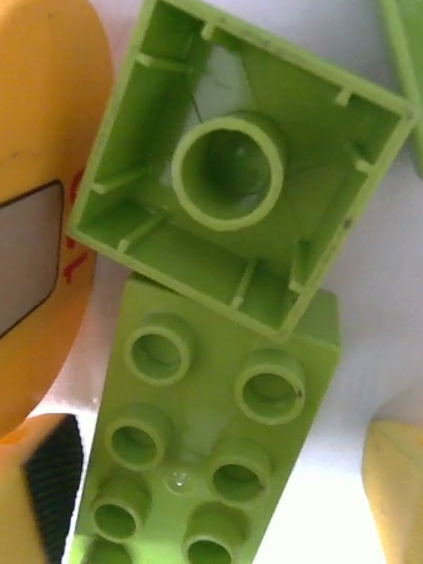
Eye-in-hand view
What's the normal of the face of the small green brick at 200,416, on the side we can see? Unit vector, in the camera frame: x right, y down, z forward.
(-0.20, 0.38, -0.90)
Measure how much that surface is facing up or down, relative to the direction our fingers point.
up by 6 deg
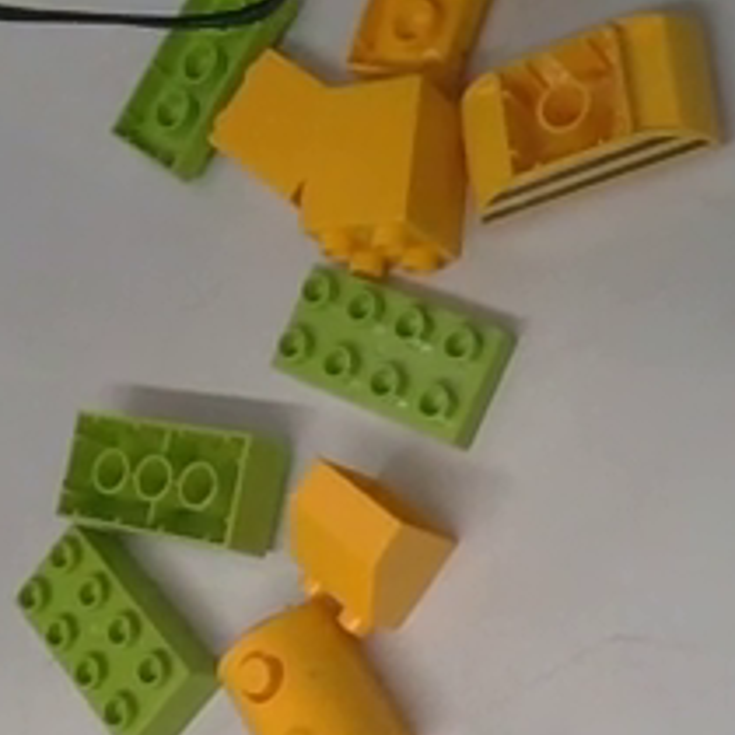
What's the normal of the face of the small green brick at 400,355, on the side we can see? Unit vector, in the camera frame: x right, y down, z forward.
(-0.49, -0.22, -0.85)
